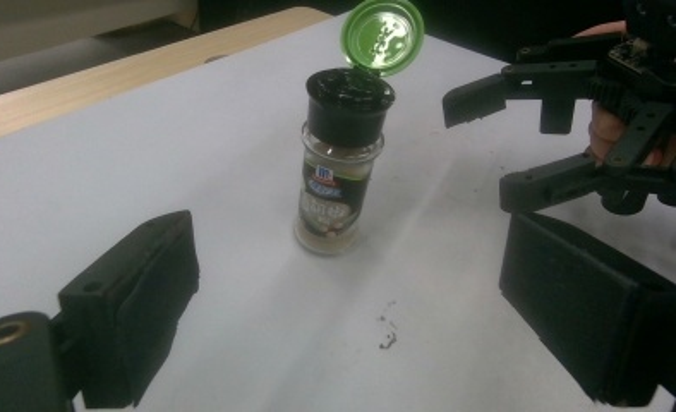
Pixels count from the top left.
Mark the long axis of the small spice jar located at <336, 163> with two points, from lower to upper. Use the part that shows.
<319, 252> and <353, 68>
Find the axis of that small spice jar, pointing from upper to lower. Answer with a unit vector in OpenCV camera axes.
x=-0.15, y=0.72, z=0.68
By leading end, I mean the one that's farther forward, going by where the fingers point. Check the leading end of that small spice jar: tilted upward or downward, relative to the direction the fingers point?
down
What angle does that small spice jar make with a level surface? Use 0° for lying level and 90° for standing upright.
88°
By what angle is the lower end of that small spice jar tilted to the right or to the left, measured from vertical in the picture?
left by 11°
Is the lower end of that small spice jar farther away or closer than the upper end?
farther away
